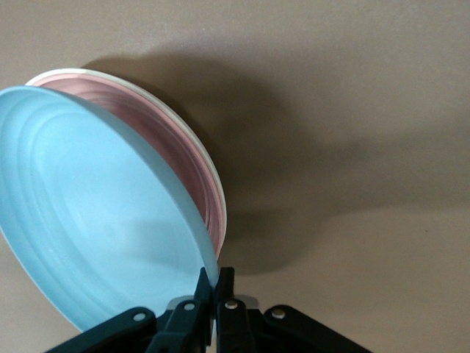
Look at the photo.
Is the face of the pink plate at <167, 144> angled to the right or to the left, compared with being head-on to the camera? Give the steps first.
Normal (right, down, forward): (-0.33, 0.44, -0.84)
Result: Left
